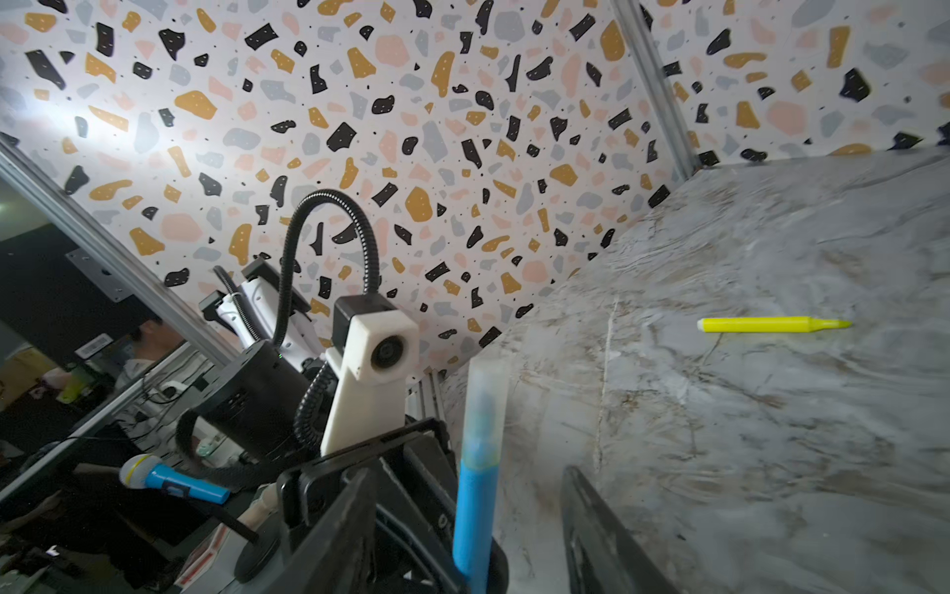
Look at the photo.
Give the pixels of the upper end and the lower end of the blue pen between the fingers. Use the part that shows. (490, 358) and (467, 592)
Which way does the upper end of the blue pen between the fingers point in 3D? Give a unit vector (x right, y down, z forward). [0.09, -0.99, -0.14]
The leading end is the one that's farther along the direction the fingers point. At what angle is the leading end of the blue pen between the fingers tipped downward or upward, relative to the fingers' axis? 71° upward
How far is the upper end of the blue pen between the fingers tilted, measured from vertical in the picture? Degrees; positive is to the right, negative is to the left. 6
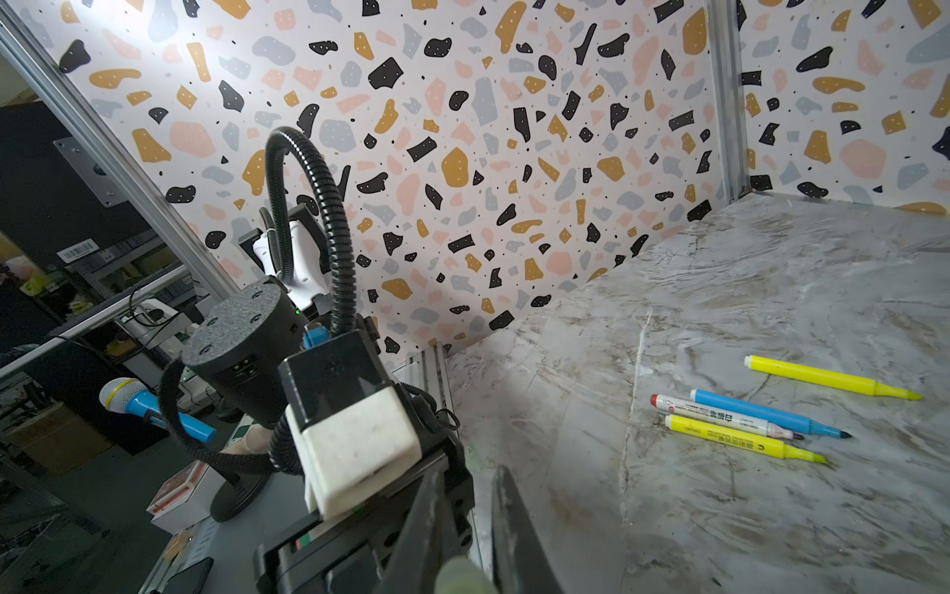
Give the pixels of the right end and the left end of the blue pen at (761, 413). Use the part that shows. (851, 438) and (690, 393)
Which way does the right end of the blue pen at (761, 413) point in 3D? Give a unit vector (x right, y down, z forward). [0.67, 0.10, -0.73]
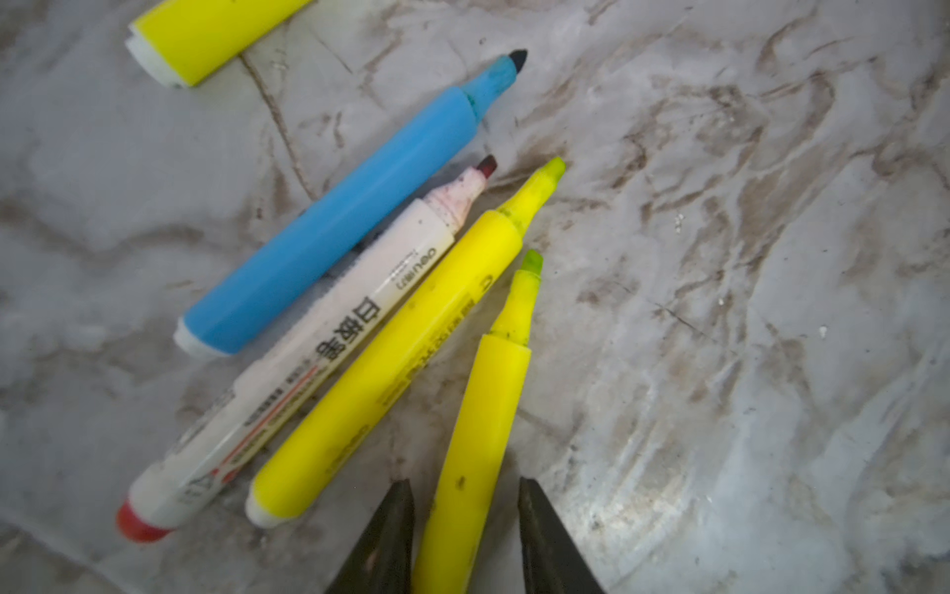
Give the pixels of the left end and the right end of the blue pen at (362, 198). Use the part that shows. (189, 353) and (526, 51)
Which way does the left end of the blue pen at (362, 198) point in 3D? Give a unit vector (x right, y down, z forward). [-0.73, 0.67, -0.14]
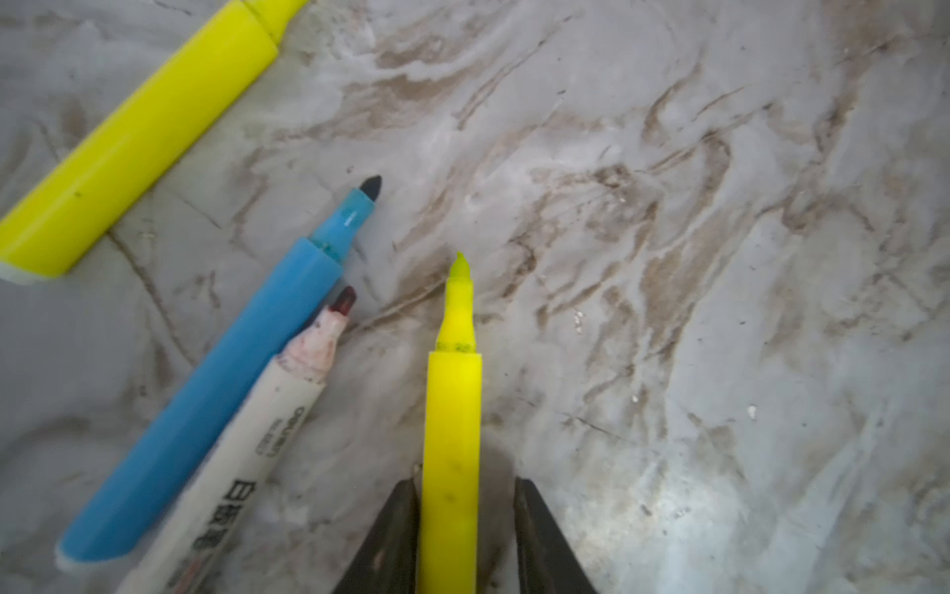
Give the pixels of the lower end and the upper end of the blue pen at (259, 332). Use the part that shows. (73, 571) and (380, 177)
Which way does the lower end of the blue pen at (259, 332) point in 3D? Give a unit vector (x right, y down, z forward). [-0.60, 0.79, -0.15]
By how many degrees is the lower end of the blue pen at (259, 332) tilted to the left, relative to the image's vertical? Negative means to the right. 38
